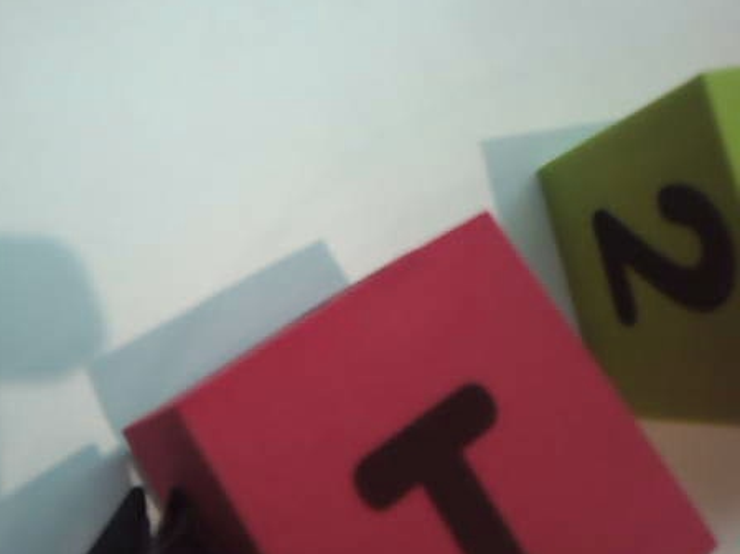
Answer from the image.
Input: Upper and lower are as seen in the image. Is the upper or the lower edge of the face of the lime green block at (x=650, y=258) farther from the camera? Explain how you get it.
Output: Normal (right, down, forward): x=-0.94, y=0.16, z=-0.29
Result: The lower edge
